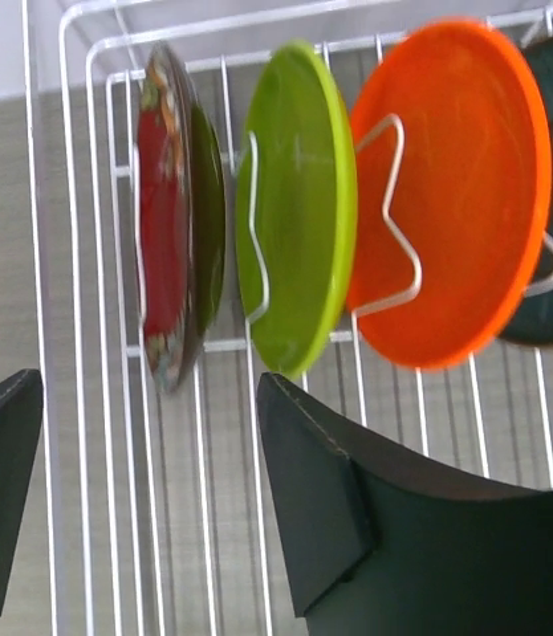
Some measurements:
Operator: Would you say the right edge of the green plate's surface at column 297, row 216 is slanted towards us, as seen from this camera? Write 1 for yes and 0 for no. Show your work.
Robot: Normal (right, down, forward): x=-0.94, y=0.03, z=-0.33
Result: 1
